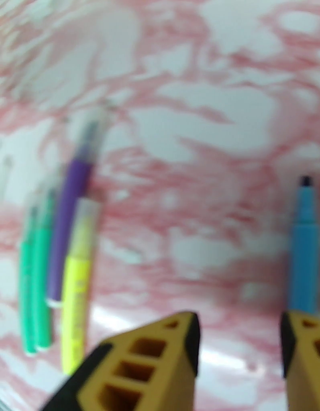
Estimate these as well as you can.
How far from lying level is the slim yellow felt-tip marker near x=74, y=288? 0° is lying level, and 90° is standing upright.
2°

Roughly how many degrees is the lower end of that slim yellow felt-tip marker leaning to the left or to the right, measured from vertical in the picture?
6° to the left

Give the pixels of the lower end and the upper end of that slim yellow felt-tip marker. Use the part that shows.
x=72, y=375 and x=90, y=199

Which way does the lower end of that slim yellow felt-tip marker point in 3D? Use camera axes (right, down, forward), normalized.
x=-0.26, y=0.97, z=-0.02

